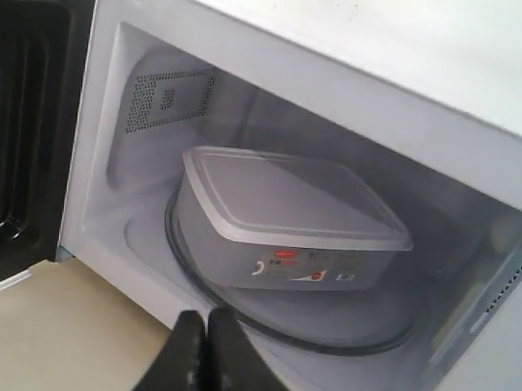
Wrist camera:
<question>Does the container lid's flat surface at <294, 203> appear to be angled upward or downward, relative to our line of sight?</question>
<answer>Upward.</answer>
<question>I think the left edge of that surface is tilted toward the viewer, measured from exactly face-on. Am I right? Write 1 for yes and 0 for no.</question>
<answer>1</answer>
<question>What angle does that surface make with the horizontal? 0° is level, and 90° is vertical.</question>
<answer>2°.</answer>
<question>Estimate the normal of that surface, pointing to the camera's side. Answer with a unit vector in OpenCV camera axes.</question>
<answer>(0.31, -0.84, -0.45)</answer>
